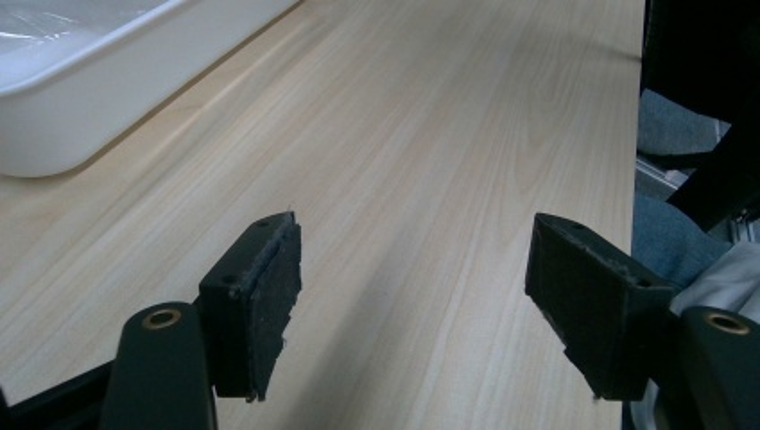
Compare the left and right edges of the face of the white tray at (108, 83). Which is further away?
Right

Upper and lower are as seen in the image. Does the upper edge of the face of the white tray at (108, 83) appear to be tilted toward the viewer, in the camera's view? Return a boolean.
True

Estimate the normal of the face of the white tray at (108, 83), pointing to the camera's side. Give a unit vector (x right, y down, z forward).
[0.84, 0.54, -0.04]

